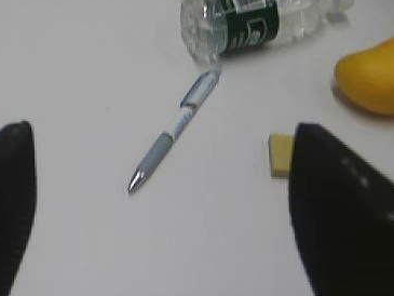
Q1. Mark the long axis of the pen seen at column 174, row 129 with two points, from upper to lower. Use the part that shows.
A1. column 216, row 68 and column 129, row 193

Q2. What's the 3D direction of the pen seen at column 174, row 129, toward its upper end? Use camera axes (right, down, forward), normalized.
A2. (0.47, -0.70, 0.54)

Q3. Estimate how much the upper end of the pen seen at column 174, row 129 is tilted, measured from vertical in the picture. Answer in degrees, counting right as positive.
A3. 35

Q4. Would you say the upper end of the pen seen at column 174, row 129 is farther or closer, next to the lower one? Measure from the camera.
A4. farther

